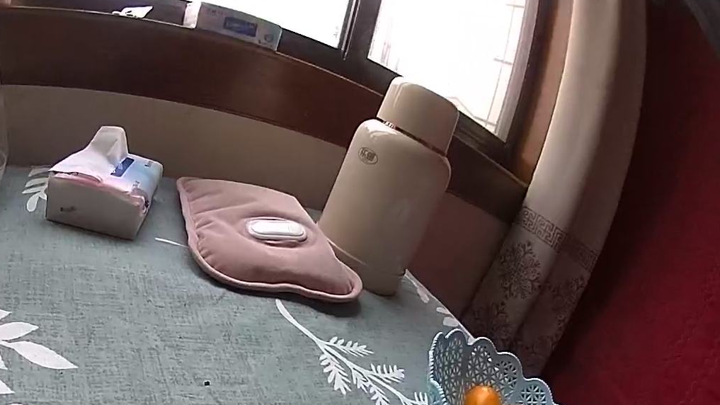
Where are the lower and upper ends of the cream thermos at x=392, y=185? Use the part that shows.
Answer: x=349, y=281 and x=428, y=88
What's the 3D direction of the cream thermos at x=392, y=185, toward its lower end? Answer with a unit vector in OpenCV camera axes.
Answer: [-0.41, 0.91, 0.09]
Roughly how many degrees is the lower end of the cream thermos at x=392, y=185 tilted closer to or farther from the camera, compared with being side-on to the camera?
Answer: 1° farther
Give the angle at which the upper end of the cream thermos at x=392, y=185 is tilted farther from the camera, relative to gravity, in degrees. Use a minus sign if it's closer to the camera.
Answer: 6
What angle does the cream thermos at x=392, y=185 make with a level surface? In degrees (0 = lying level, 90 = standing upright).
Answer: 84°
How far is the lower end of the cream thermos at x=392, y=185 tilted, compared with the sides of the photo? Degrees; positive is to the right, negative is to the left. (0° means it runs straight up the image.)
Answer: -22
